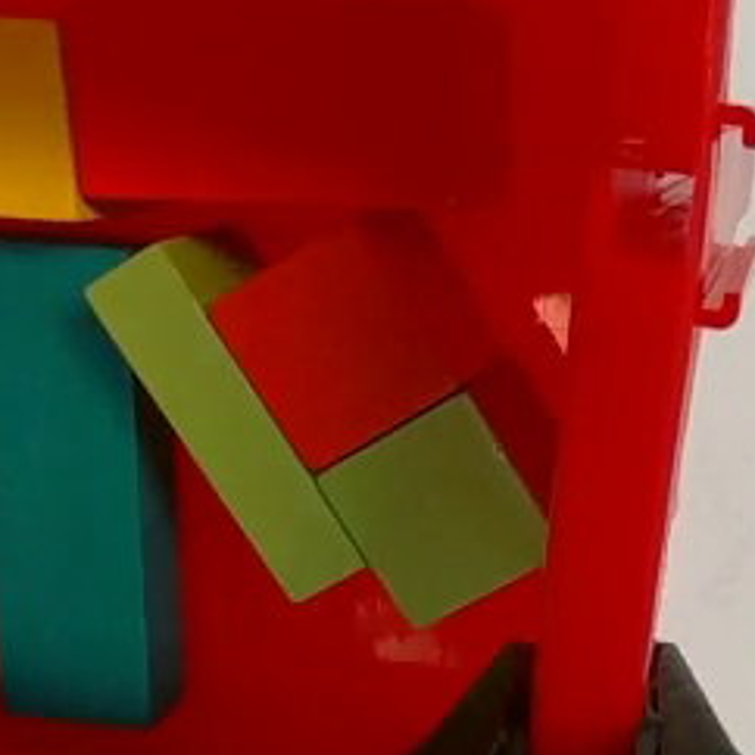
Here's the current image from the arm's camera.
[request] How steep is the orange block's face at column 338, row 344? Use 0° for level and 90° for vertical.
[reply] 43 degrees.
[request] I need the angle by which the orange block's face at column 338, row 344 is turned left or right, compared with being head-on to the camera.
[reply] Left by 16 degrees.
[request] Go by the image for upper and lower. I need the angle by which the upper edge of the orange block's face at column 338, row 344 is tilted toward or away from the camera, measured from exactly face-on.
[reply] Toward by 7 degrees.
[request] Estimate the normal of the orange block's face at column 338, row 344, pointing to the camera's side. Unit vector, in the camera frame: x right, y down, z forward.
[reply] x=-0.24, y=0.15, z=-0.96
